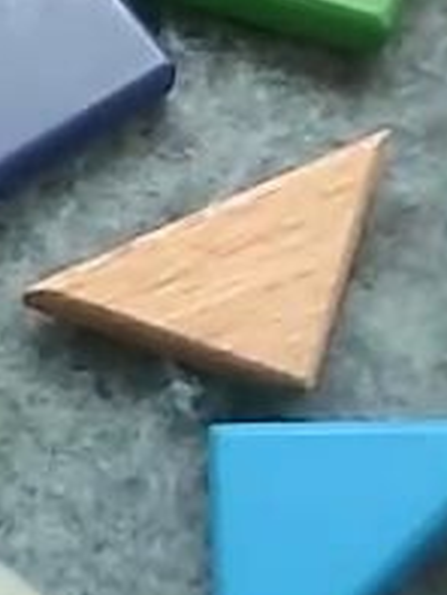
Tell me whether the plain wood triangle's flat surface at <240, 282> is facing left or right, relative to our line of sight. Right
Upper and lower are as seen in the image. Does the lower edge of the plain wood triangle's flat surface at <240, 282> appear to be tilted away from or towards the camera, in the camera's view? Towards
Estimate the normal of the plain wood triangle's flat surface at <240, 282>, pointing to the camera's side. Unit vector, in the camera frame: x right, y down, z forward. x=0.13, y=-0.30, z=-0.95
